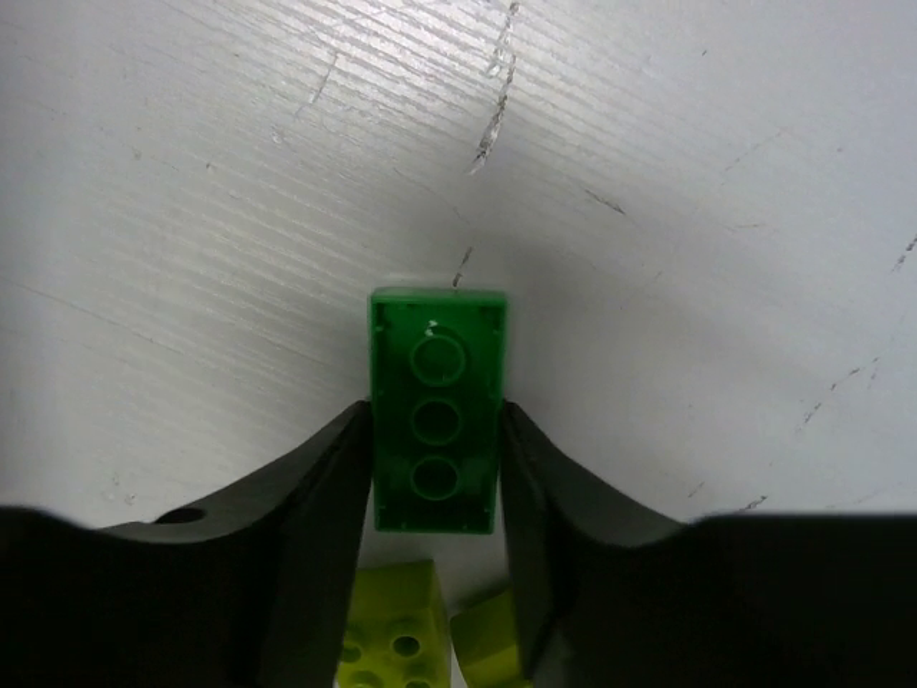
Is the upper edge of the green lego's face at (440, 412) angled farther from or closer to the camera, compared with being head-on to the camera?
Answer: closer to the camera
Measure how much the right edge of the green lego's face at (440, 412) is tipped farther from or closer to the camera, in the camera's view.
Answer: 2 deg closer to the camera
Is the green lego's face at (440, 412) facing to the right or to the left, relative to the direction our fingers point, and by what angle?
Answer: 0 deg
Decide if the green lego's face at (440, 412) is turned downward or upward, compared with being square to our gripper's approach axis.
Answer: upward
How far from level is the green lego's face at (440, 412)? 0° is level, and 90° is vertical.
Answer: 2 deg
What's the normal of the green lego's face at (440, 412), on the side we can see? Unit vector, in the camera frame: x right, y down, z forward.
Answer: [0.00, 0.29, -0.96]
